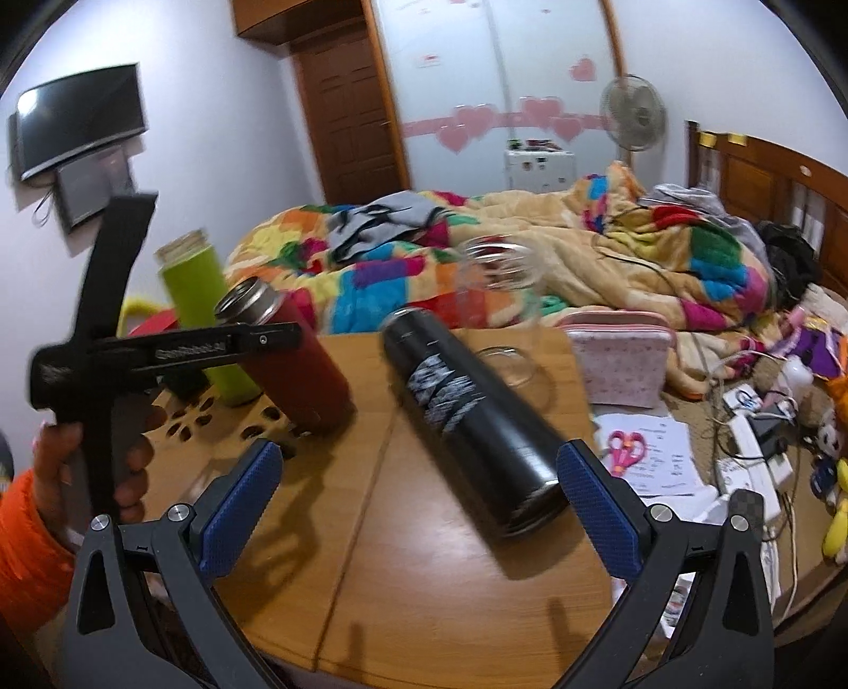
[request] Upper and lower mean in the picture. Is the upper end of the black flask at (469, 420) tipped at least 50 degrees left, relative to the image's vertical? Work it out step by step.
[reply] Ends: upper (396, 312); lower (541, 526)
Result: nope
